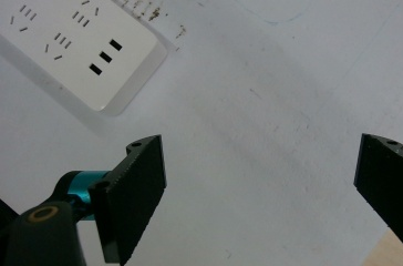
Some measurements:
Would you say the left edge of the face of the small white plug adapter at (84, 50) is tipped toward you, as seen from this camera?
nope
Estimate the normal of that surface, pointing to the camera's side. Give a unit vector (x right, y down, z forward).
(-0.16, -0.06, -0.99)
